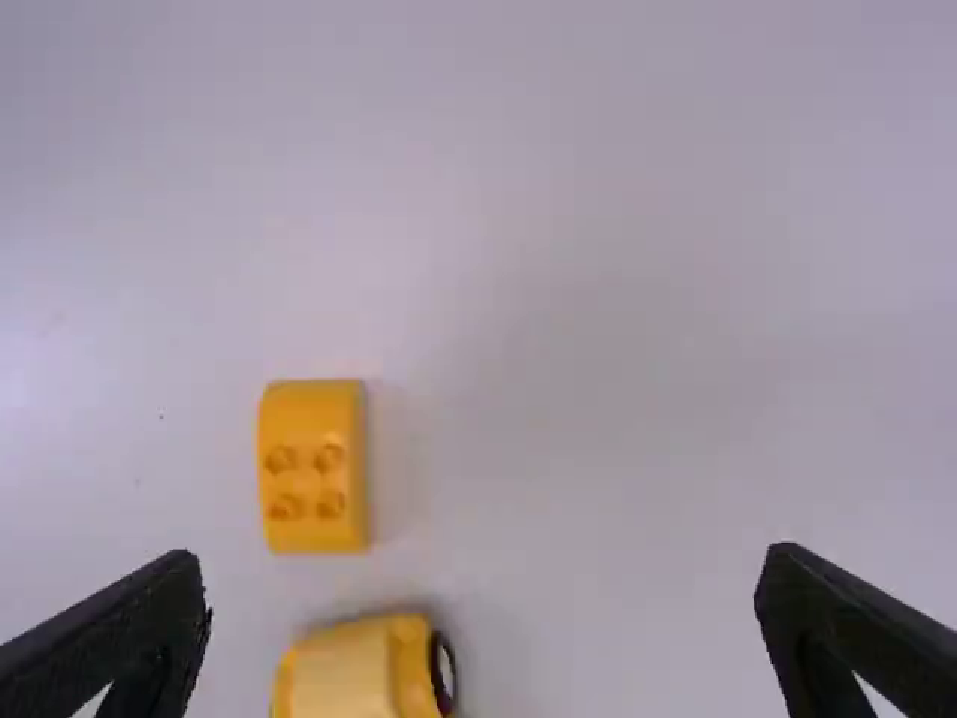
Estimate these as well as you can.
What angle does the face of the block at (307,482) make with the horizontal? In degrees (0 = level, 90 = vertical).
3 degrees.

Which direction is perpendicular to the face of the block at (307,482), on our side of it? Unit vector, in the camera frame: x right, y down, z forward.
[-0.03, 0.06, -1.00]

